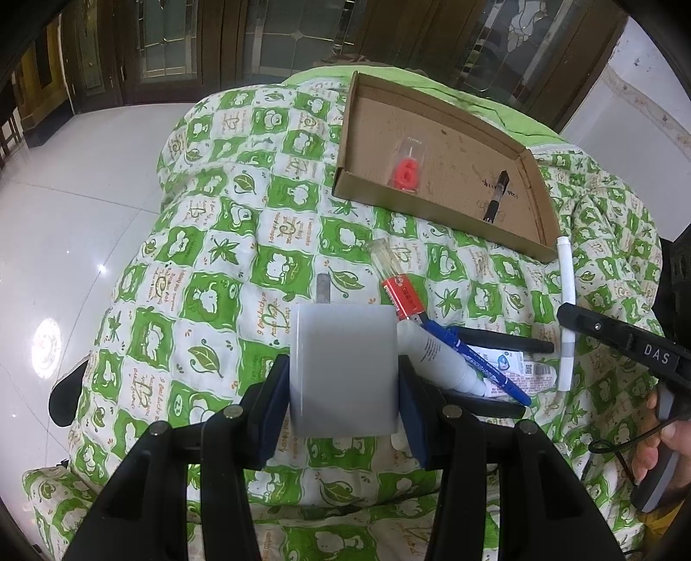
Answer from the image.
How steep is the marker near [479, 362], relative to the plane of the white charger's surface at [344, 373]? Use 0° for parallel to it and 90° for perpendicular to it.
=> 3 degrees
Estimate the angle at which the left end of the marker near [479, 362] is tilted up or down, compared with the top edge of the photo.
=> Up by 39 degrees
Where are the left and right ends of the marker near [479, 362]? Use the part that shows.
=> [426, 320] and [530, 404]
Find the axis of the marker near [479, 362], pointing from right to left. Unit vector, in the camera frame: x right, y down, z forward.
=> [-0.80, -0.60, 0.00]
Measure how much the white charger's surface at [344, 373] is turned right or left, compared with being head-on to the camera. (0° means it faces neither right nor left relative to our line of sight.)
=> Right by 5 degrees
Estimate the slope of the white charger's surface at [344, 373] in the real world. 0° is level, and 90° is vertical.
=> 17 degrees
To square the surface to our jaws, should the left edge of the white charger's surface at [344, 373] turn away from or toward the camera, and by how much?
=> Turn it away from the camera by 4 degrees
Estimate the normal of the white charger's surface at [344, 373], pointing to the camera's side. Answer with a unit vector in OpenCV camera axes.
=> [0.08, -0.20, -0.98]
